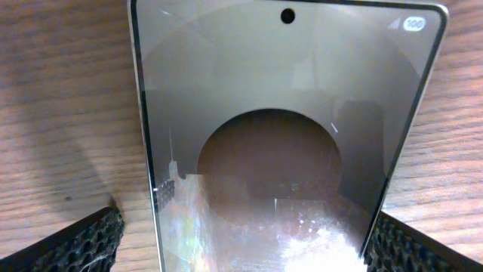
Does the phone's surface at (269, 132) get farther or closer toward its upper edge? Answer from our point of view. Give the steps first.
Normal (right, down, forward): x=-0.01, y=0.39, z=-0.92
Result: Closer.
